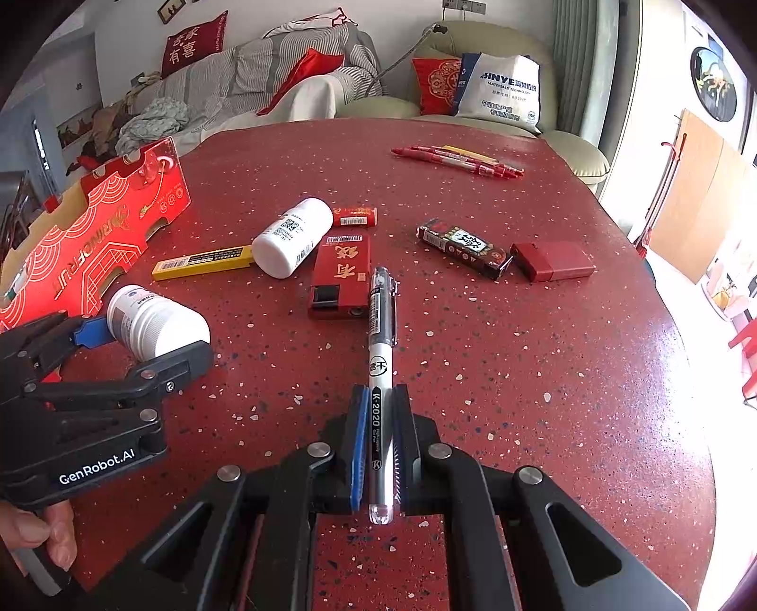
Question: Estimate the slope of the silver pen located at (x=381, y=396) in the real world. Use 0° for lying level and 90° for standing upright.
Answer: 1 degree

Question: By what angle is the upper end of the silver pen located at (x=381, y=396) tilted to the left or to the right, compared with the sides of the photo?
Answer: 0 degrees

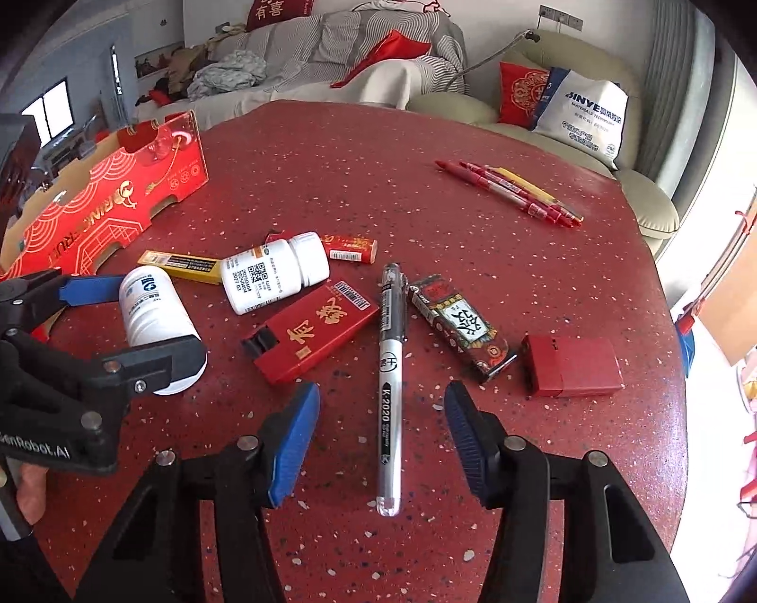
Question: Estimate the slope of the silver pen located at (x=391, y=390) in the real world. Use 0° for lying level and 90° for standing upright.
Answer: 4 degrees

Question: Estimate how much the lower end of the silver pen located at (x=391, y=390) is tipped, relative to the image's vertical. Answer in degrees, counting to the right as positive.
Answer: -1

